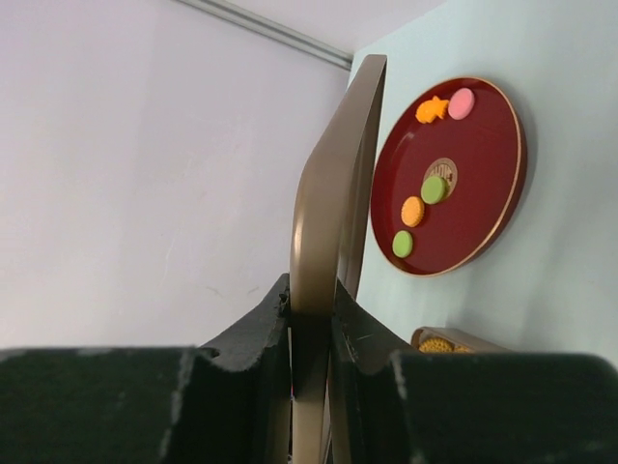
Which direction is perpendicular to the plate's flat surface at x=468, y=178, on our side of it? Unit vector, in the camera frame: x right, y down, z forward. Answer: x=-0.90, y=-0.16, z=-0.41
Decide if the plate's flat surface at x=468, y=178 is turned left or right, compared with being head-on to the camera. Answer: left
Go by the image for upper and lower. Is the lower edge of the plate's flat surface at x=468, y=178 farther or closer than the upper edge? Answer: closer
